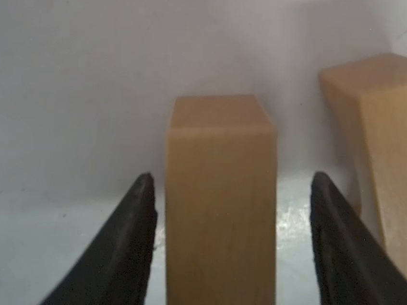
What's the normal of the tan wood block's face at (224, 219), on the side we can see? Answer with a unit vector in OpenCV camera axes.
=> [0.03, 0.35, -0.94]
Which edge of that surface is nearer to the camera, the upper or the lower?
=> The upper edge.
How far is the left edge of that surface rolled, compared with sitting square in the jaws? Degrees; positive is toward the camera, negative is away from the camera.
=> 6
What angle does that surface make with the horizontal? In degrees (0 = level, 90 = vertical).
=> 4 deg.
